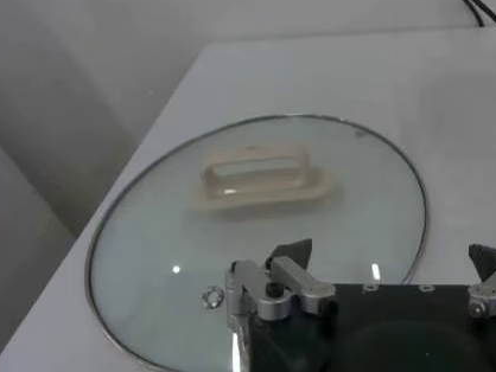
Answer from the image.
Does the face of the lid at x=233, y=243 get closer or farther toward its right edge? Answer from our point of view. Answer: closer
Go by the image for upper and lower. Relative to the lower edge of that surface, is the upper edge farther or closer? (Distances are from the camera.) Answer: farther
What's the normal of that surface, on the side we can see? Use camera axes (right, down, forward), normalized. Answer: (-0.23, -0.71, -0.67)
